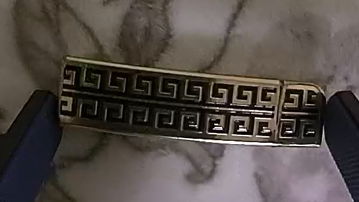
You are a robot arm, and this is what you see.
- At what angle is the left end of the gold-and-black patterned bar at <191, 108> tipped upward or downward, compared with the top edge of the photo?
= 6 deg up.
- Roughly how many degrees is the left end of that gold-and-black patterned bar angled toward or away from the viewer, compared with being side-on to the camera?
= 8 deg toward.
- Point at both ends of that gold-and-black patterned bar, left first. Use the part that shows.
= <59, 90> and <324, 117>
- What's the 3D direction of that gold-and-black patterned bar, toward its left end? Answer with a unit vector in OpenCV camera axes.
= [-0.99, -0.11, -0.09]
